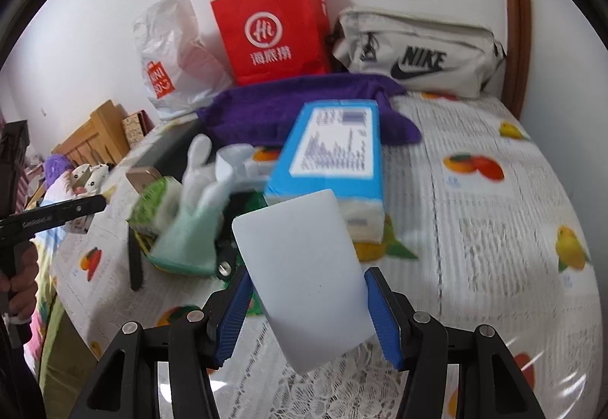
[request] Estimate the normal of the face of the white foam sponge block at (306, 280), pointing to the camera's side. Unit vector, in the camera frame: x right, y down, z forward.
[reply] [0.12, -0.17, -0.98]
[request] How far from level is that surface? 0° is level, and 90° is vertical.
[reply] 37°
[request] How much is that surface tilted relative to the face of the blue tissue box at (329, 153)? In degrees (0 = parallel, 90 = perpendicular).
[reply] 35°
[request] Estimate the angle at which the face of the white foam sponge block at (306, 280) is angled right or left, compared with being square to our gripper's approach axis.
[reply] 9° right
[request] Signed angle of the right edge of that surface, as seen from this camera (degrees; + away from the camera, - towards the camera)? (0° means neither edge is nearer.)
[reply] 7
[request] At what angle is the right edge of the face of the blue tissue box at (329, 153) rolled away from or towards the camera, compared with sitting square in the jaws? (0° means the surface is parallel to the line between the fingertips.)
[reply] 10° towards the camera
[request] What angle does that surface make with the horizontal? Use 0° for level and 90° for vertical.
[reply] 3°
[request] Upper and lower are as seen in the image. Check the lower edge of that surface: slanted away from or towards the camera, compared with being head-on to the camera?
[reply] towards the camera
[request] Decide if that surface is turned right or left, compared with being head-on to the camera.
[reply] left
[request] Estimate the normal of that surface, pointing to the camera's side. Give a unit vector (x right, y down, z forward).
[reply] [-0.19, -0.63, -0.75]
